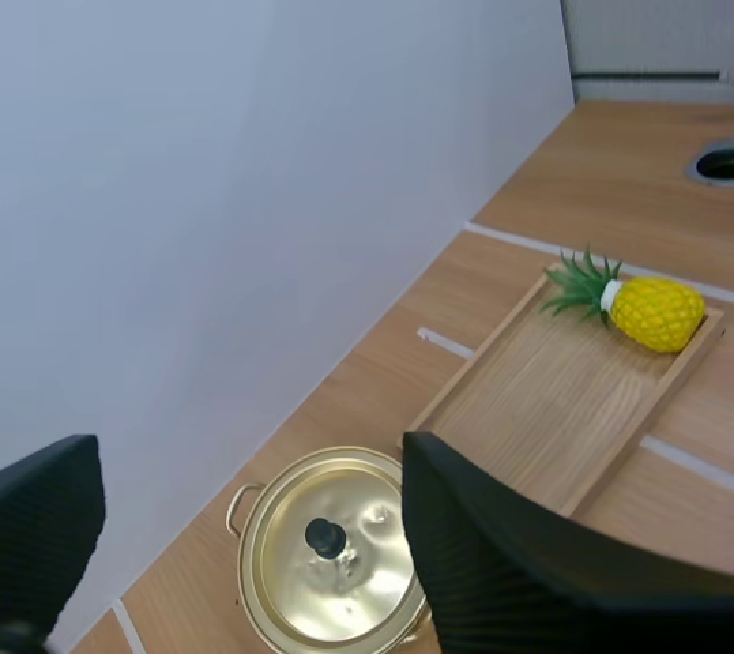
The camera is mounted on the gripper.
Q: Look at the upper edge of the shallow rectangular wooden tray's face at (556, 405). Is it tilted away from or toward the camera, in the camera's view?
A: Away
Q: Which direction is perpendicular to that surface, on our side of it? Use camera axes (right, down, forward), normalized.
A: [-0.37, -0.61, -0.70]
